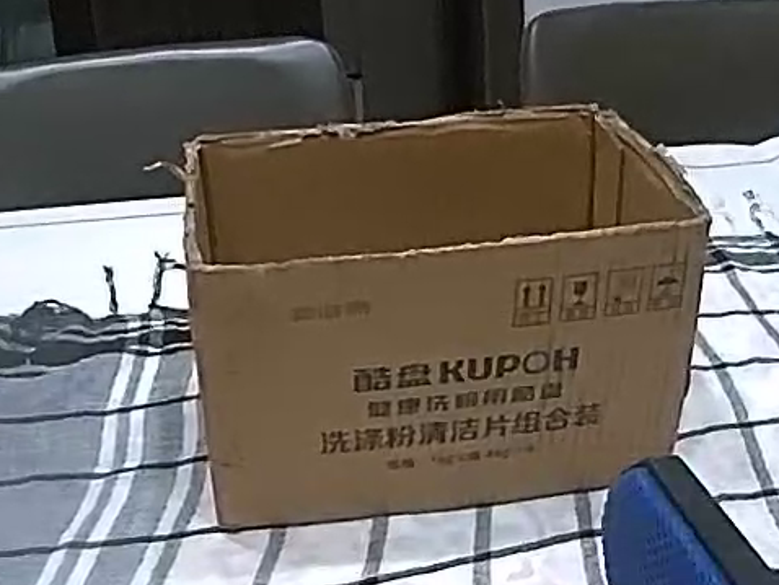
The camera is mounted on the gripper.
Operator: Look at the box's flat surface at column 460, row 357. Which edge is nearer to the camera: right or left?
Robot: The left edge
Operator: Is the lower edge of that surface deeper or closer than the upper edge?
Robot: Deeper
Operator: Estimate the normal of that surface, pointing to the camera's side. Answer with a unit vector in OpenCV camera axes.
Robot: (0.14, 0.52, -0.84)
